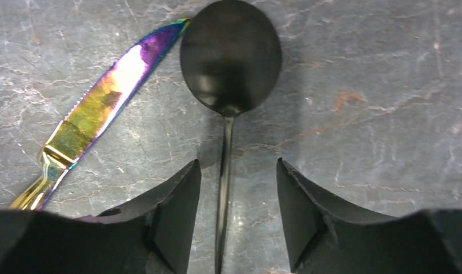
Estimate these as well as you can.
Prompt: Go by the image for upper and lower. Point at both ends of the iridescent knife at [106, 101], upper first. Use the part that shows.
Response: [182, 12] and [13, 209]

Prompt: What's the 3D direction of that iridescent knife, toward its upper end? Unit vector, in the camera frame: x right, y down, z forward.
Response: (0.71, -0.64, -0.29)

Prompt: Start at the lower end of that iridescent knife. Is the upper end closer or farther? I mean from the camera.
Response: Closer.

